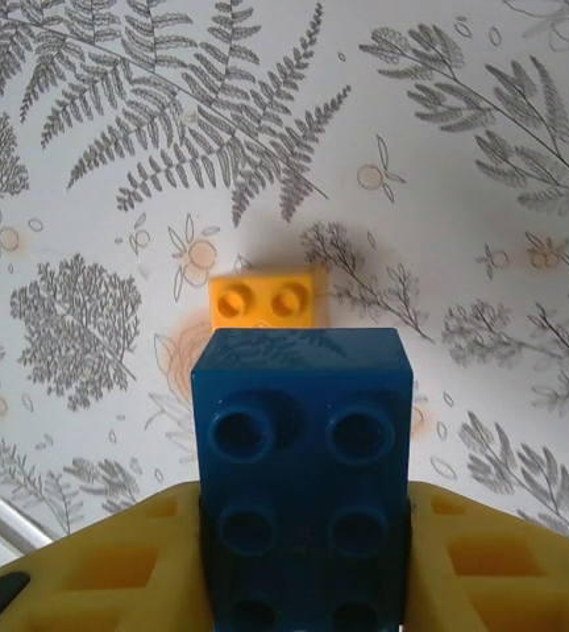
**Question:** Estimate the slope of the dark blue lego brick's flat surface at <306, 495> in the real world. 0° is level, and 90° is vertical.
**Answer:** 5 deg

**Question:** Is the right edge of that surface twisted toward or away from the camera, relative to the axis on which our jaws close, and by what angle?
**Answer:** Toward by 5 deg

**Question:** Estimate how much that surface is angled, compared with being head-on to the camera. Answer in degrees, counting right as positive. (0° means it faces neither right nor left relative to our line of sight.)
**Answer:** -4

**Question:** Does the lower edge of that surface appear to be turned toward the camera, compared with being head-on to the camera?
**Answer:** Nope

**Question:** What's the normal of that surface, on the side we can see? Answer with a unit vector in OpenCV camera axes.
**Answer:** (-0.10, 0.15, -0.98)

